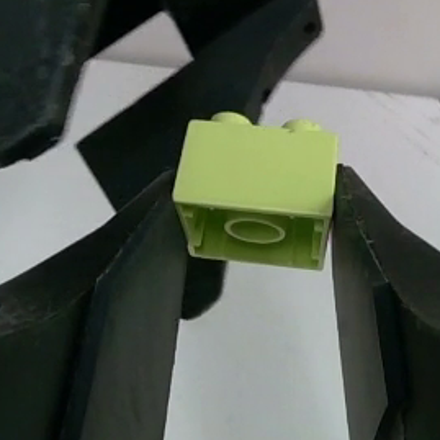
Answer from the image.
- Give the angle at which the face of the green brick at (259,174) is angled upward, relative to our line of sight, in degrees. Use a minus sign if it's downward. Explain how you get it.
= Normal (right, down, forward): x=-0.06, y=-0.41, z=-0.91
Result: 28
